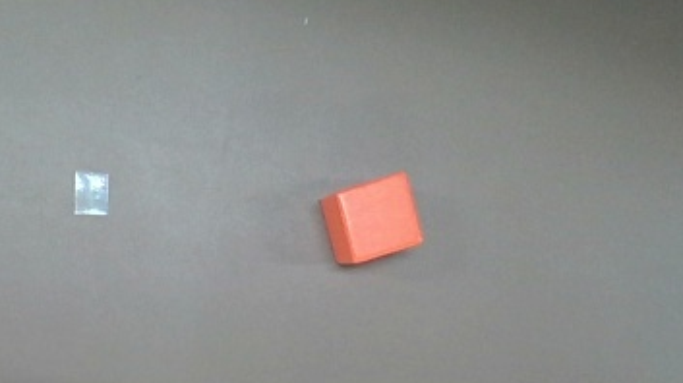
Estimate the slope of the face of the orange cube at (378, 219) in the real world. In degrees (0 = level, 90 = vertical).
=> 1°.
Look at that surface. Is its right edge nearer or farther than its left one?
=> Farther.
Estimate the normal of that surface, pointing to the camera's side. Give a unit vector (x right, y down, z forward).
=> x=0.23, y=-0.10, z=-0.97
